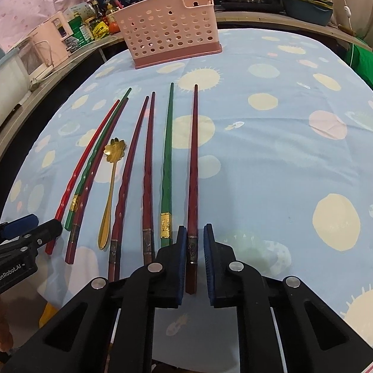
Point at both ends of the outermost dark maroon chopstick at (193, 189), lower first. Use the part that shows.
(191, 294) and (195, 85)
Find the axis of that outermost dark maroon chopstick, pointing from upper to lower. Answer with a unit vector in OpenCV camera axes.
(-0.04, 0.87, -0.50)
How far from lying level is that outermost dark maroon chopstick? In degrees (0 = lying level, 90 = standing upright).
0°.
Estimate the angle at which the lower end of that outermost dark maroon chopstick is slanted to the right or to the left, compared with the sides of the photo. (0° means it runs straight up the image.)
To the left by 1°.
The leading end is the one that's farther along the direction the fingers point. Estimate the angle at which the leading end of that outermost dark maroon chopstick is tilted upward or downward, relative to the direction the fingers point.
Upward by 45°.
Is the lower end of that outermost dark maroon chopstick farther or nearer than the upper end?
Nearer.
